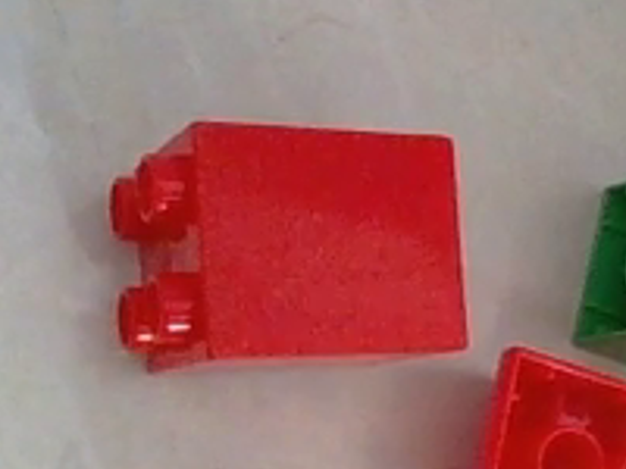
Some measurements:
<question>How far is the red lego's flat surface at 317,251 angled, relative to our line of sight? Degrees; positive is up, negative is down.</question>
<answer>9</answer>
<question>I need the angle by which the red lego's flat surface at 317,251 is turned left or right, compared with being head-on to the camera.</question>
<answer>right by 21 deg</answer>
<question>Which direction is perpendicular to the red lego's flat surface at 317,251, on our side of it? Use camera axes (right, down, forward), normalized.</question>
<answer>[0.35, -0.15, -0.93]</answer>
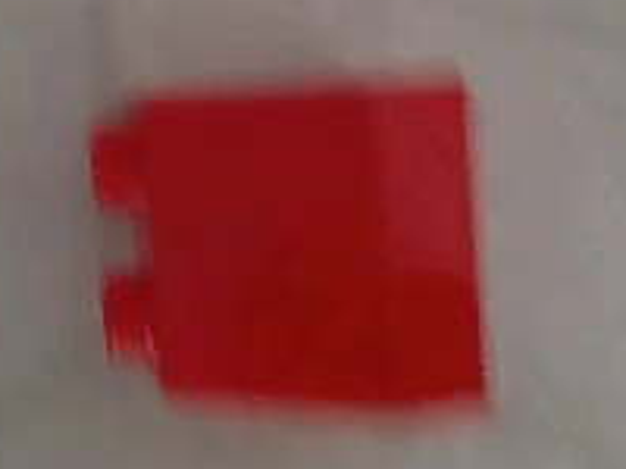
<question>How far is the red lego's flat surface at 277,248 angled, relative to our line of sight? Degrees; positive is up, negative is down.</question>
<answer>-11</answer>
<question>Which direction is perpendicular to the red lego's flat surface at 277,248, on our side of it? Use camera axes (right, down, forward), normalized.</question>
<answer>[-0.39, 0.16, -0.91]</answer>
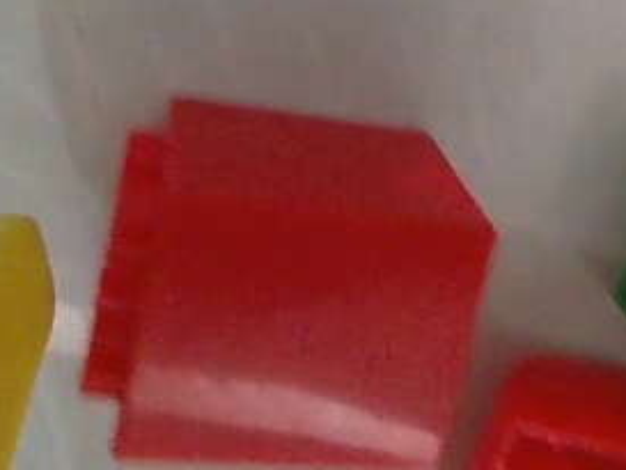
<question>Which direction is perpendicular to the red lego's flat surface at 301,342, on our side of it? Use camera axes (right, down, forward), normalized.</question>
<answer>[0.13, 0.45, -0.88]</answer>
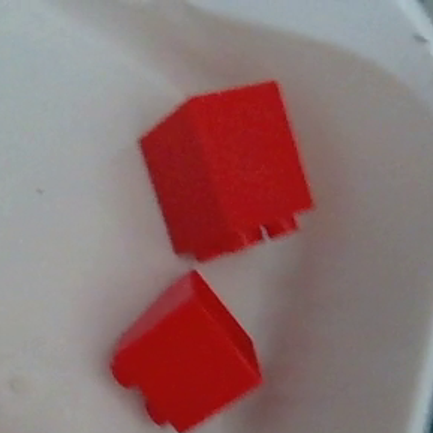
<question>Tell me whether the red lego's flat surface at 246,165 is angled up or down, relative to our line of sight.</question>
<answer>up</answer>
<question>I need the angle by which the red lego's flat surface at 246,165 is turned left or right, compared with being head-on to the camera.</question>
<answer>right by 31 deg</answer>
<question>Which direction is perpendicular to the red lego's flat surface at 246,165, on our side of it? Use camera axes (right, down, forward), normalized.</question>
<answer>[0.45, -0.22, -0.87]</answer>
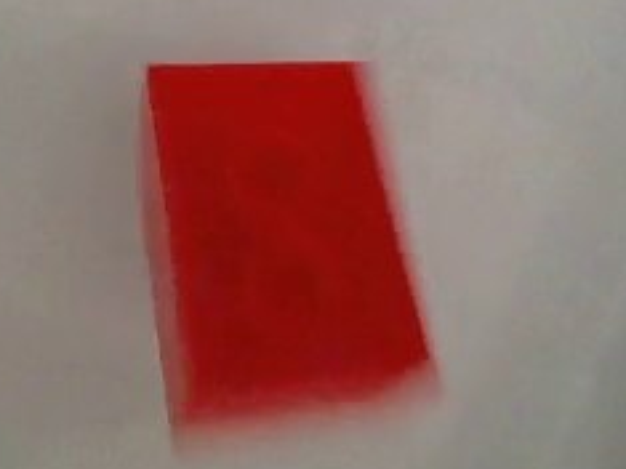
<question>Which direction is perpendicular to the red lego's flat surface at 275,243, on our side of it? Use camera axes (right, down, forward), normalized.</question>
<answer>[0.18, -0.23, -0.96]</answer>
